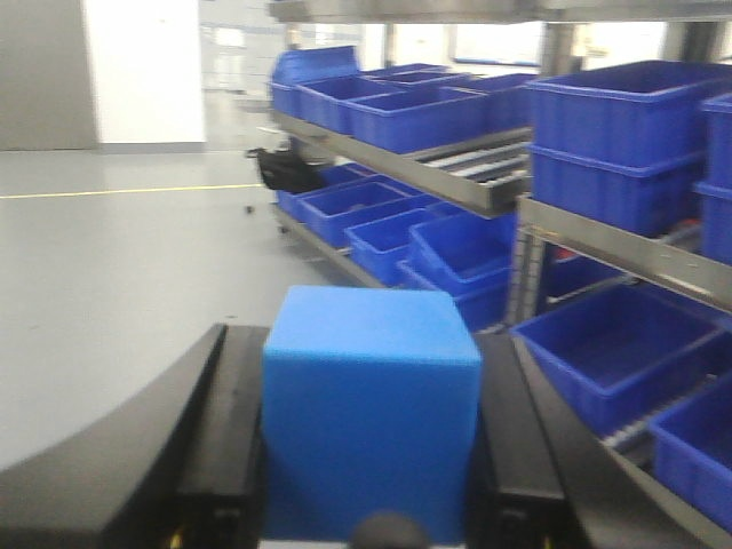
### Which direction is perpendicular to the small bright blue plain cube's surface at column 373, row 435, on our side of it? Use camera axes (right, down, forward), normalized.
[-0.01, 0.41, -0.91]

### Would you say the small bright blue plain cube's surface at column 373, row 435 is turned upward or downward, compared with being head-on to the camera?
Down

